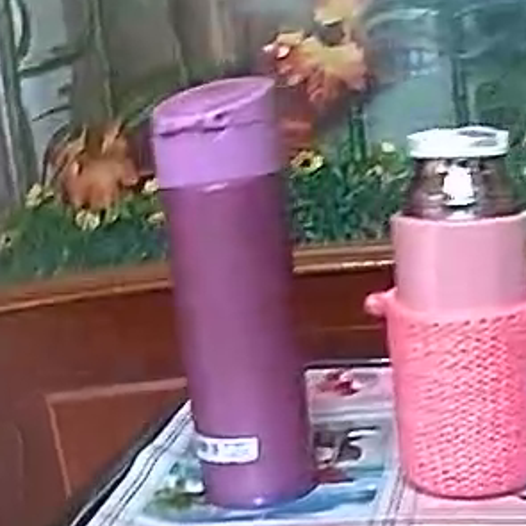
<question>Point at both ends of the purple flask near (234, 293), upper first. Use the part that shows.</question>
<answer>(211, 81) and (260, 507)</answer>
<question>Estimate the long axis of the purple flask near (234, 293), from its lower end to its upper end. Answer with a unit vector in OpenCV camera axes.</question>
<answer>[-0.11, -0.98, -0.16]</answer>
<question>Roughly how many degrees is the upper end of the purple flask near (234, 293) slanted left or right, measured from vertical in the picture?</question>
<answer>left by 6 degrees</answer>
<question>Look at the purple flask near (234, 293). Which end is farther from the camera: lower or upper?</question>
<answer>the lower end</answer>
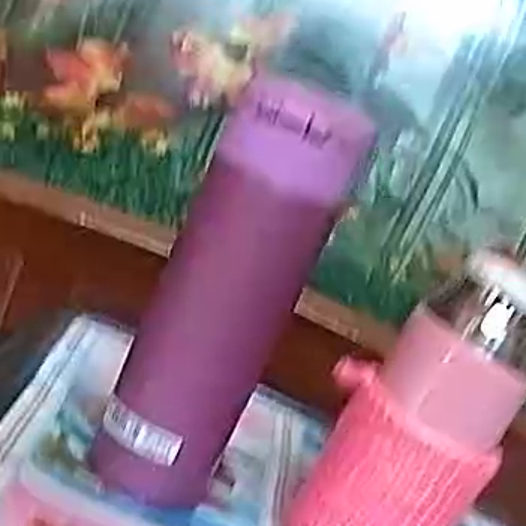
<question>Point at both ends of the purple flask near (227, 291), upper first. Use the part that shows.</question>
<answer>(316, 88) and (137, 499)</answer>
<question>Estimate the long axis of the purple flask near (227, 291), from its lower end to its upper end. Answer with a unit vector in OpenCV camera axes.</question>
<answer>[0.41, -0.90, -0.14]</answer>
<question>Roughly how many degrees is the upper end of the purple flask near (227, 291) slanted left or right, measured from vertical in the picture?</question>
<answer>right by 24 degrees</answer>
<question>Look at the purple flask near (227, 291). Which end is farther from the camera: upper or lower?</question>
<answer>the lower end</answer>
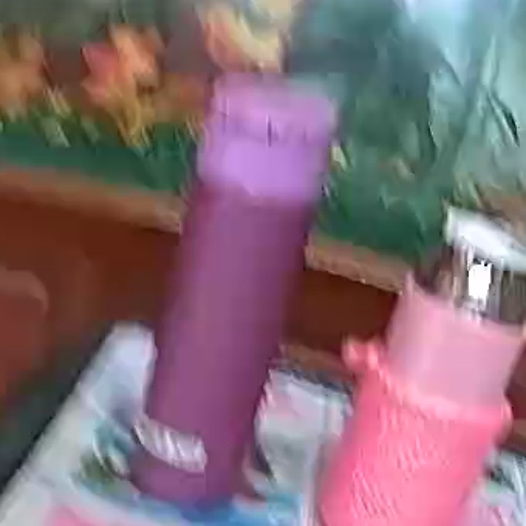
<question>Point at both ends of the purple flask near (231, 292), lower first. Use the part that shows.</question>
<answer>(178, 506) and (279, 80)</answer>
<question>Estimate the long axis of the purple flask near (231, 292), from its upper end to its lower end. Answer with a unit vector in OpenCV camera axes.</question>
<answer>[-0.24, 0.95, 0.21]</answer>
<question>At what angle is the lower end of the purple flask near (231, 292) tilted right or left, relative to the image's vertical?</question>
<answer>left by 13 degrees</answer>
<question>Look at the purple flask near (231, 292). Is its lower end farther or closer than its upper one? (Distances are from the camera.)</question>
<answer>farther</answer>
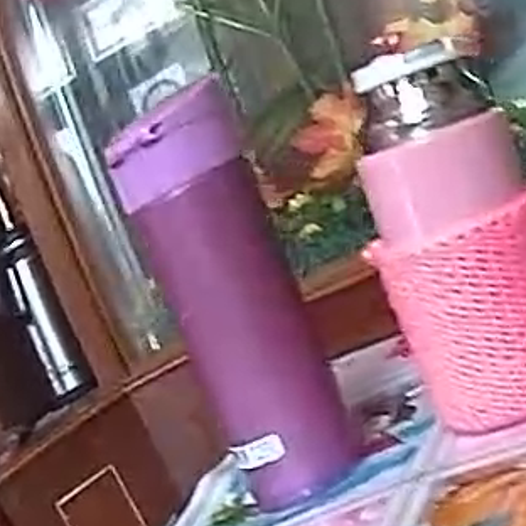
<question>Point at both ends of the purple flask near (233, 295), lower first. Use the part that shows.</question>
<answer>(324, 486) and (154, 103)</answer>
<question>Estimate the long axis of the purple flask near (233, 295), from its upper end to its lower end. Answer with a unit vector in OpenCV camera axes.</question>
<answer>[0.43, 0.90, 0.07]</answer>
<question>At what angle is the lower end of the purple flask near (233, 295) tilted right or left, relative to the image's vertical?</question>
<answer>right by 24 degrees</answer>
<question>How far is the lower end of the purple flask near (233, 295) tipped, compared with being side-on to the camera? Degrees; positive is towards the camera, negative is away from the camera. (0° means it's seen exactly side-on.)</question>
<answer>-5</answer>
